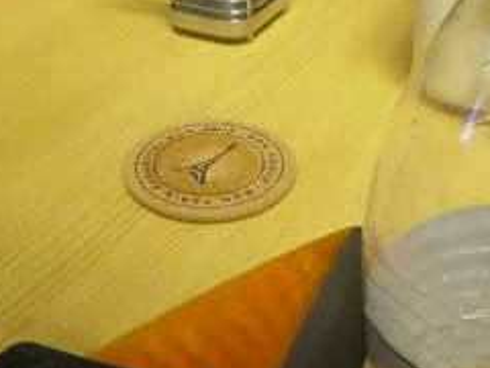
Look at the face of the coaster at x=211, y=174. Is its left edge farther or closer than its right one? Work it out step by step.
Normal (right, down, forward): (-0.07, -0.75, -0.65)
Result: Farther.

